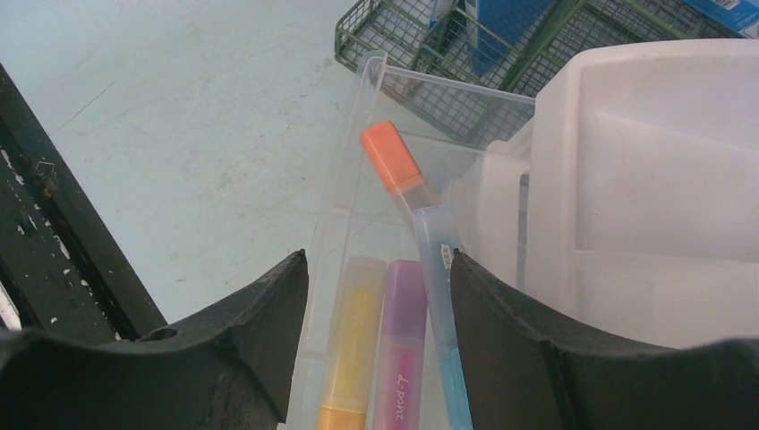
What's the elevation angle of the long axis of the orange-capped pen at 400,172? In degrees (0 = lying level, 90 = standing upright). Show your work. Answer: Ends: lower 428,219; upper 371,125
Axis, upper to lower (right, down, forward): [0.49, 0.85, -0.18]
Up: [0.16, -0.30, -0.94]
Result: 0 degrees
